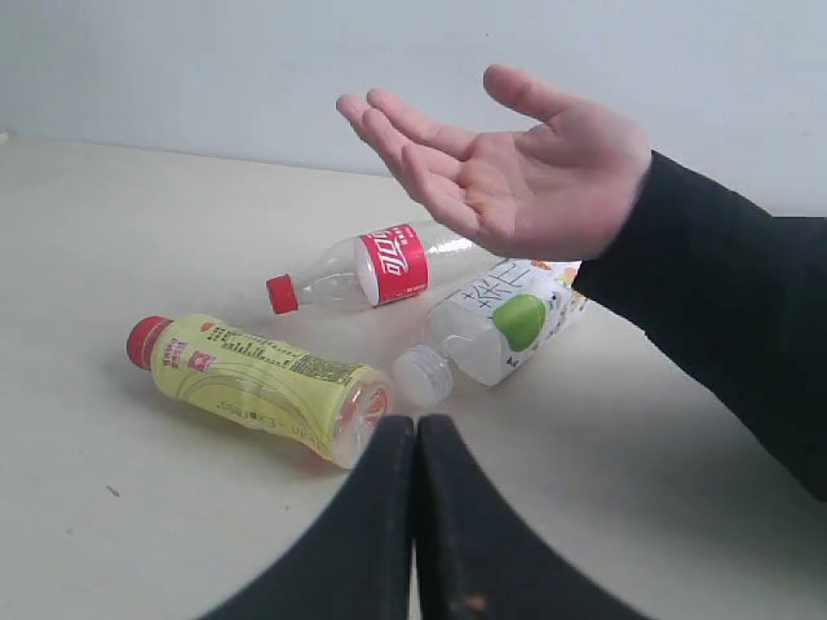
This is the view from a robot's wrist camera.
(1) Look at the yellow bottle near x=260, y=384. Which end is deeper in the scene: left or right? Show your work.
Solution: Ends: right x=380, y=431; left x=130, y=334
Axis, left to right (right, down, forward): x=0.87, y=0.24, z=-0.44
Result: the left end
